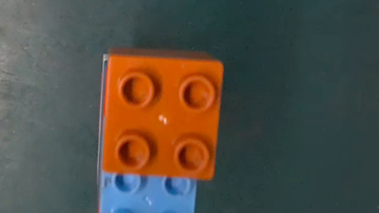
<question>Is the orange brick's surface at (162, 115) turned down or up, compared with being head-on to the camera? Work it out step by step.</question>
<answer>Normal (right, down, forward): x=0.22, y=0.22, z=-0.95
Result: down</answer>
